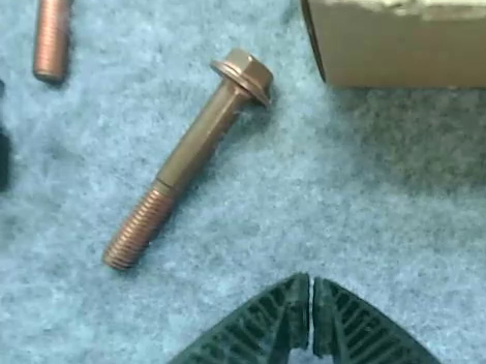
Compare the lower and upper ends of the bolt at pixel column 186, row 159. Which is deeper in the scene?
the lower end
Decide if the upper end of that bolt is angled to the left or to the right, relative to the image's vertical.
to the right
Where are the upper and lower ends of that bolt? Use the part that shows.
column 255, row 58 and column 113, row 267
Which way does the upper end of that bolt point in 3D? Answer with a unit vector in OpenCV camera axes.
(0.55, -0.83, -0.11)
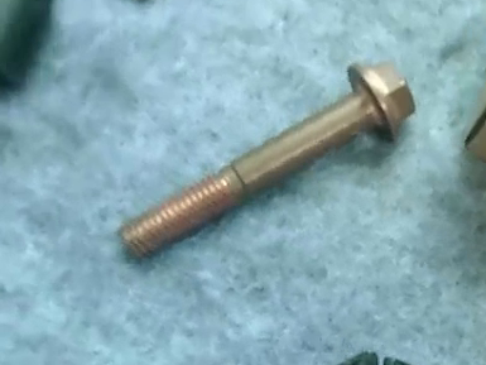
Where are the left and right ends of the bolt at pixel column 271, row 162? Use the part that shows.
column 126, row 248 and column 405, row 81
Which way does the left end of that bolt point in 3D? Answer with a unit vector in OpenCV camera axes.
(-0.84, 0.53, 0.04)
